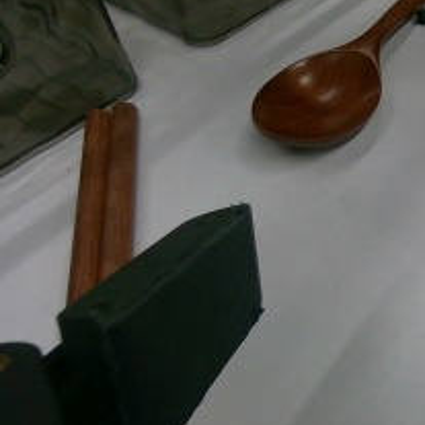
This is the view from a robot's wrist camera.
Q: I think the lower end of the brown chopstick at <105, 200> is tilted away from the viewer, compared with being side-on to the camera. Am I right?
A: No.
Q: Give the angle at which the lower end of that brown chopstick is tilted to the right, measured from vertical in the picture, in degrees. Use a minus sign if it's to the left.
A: -6
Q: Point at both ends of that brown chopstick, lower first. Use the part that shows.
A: <93, 302> and <116, 101>
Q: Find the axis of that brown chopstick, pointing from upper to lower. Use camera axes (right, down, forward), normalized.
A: (0.05, 0.81, -0.59)
